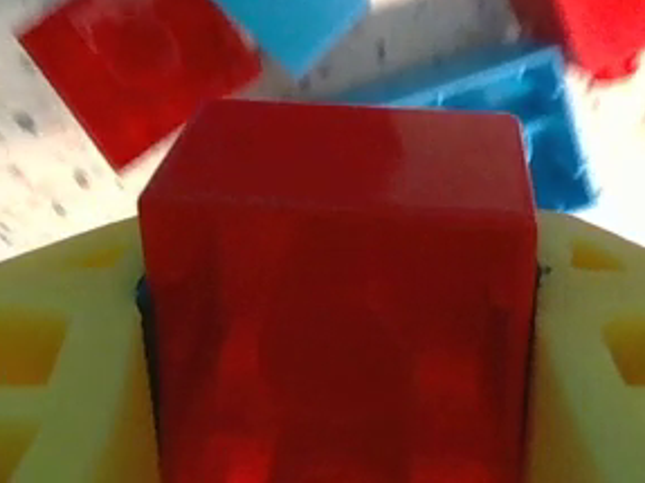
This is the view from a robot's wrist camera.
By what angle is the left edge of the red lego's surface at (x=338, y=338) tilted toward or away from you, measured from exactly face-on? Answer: away by 4 degrees
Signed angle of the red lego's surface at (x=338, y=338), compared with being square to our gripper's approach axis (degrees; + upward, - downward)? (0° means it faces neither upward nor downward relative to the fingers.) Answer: 13
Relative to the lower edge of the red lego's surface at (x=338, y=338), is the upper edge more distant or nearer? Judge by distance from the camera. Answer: nearer
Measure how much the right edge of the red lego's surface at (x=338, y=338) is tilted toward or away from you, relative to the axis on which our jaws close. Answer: toward by 3 degrees
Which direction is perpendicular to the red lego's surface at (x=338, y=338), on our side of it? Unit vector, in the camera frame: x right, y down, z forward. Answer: [-0.07, 0.54, -0.84]
